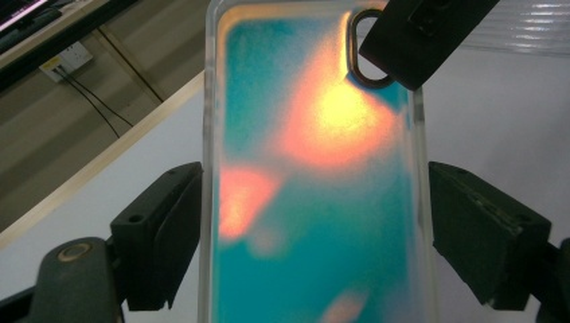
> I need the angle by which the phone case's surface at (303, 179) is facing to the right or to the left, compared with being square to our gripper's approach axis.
Right by 1 deg
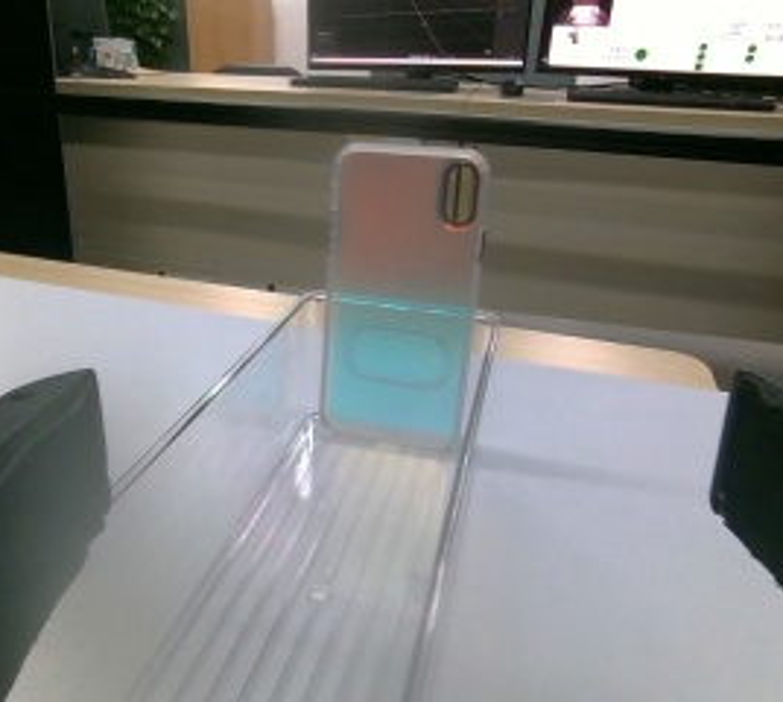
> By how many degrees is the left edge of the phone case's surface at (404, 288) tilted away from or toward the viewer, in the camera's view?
Away by 9 deg
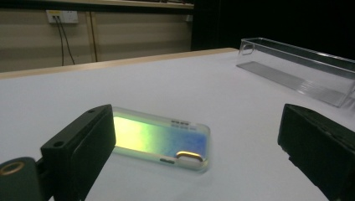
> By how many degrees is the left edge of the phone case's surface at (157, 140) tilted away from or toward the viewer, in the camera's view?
Toward by 2 deg
